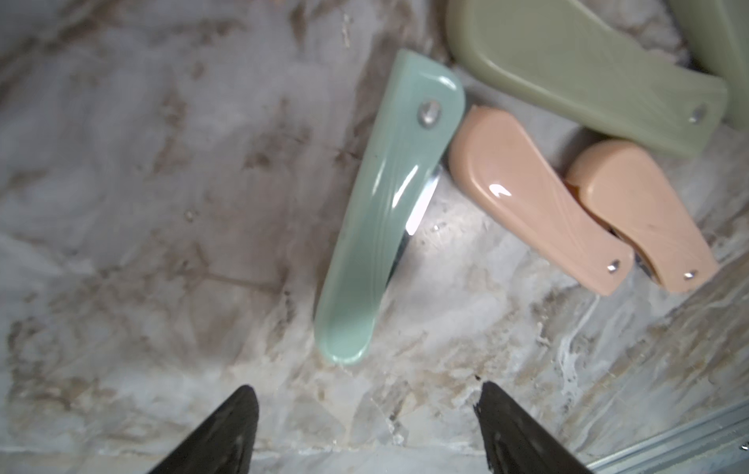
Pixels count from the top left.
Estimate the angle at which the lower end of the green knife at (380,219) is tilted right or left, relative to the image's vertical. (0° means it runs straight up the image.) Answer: left by 21 degrees
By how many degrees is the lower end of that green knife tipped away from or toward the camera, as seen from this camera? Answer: away from the camera by 23 degrees
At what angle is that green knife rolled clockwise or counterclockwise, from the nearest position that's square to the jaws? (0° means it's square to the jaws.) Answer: clockwise by 20 degrees
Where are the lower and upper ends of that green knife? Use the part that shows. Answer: (327,359) and (440,63)
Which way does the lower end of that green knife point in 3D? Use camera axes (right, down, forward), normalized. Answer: [-0.35, 0.86, 0.36]
